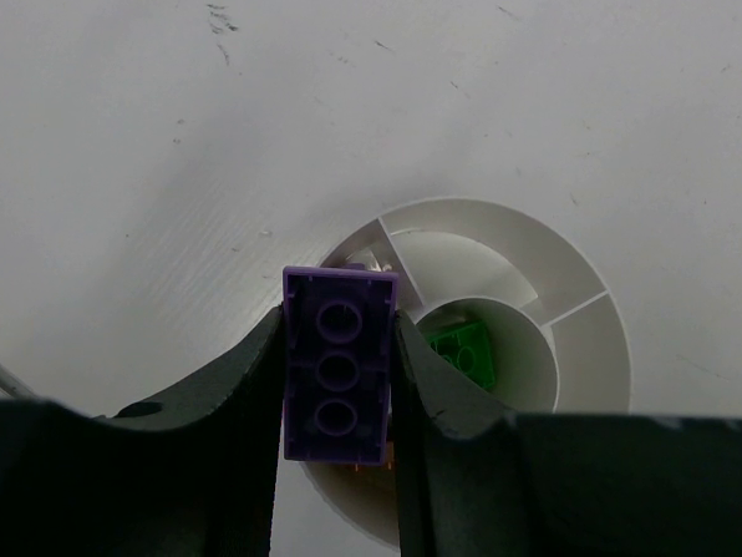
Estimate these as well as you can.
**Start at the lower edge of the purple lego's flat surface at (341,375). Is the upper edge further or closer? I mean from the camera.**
Closer.

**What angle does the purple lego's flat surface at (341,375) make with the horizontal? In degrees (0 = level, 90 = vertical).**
12 degrees.

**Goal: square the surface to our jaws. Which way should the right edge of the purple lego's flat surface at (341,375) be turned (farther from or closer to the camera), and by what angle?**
0 degrees.

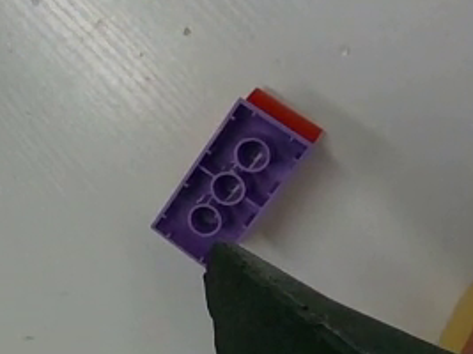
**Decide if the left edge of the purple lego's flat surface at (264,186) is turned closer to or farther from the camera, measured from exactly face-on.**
Farther.

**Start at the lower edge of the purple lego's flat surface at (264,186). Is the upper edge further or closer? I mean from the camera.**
Closer.

